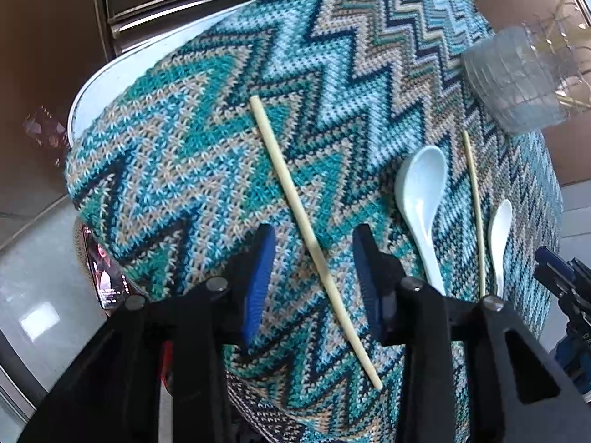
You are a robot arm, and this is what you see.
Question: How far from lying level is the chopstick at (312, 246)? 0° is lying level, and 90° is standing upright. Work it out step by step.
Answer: Ends: upper (253, 95); lower (378, 390)
Axis, lower to upper (right, down, forward): (-0.37, -0.91, -0.17)
Up: (0.43, -0.03, -0.90)
Result: 1 degree

